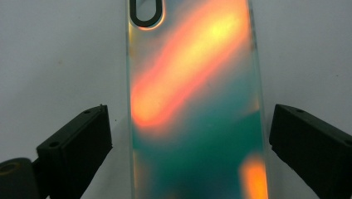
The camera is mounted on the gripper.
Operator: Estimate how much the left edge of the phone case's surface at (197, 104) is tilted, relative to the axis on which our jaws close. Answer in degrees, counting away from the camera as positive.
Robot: 6
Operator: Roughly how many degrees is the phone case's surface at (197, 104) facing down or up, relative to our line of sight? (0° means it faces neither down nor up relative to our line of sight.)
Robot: up by 4°
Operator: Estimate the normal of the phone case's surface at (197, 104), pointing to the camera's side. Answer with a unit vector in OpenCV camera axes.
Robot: (-0.10, -0.10, -0.99)
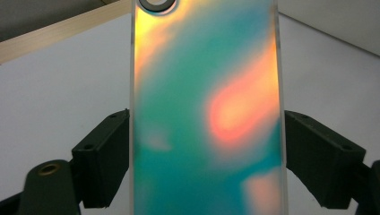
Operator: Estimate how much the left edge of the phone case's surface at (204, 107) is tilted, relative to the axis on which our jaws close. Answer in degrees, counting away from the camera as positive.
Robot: -2
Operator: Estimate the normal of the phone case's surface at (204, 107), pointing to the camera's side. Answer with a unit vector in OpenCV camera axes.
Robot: (0.03, -0.09, -1.00)
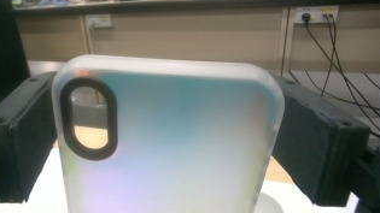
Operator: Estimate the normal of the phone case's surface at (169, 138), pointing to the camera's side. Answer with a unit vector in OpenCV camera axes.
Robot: (0.13, 0.49, -0.86)
